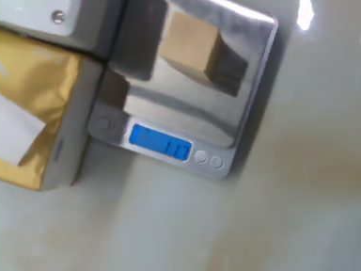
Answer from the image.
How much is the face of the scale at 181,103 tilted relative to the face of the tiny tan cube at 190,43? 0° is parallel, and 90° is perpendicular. 1°
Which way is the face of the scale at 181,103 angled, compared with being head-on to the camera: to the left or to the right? left
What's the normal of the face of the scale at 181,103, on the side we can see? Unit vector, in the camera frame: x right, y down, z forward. (-0.18, -0.05, -0.98)
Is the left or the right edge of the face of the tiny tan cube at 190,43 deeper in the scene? left
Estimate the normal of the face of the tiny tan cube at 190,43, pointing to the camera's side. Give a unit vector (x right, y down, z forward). (-0.20, -0.04, -0.98)
